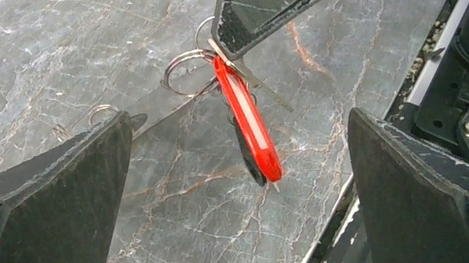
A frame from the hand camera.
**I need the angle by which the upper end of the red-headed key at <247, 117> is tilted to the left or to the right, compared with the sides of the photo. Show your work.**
Ends: upper <220, 55>; lower <275, 181>
Result: 24° left

